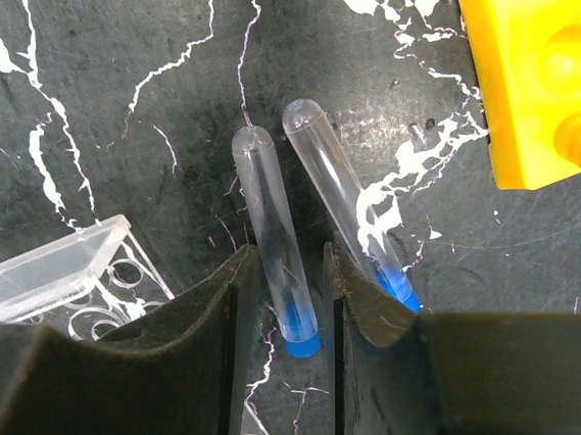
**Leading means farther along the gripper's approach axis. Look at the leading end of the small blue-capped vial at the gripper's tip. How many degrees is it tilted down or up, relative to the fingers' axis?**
Up by 64 degrees

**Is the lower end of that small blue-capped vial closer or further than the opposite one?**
Further

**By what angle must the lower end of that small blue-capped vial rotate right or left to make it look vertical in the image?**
Turn it left by 15 degrees

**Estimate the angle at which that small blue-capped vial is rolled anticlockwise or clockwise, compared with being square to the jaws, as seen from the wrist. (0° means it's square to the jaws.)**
Anticlockwise by 12 degrees

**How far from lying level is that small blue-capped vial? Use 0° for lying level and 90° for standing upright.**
2 degrees

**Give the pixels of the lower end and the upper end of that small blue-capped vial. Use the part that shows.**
x=307, y=357 and x=246, y=126

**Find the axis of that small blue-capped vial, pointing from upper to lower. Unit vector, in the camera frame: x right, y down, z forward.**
(0.22, 0.88, 0.42)

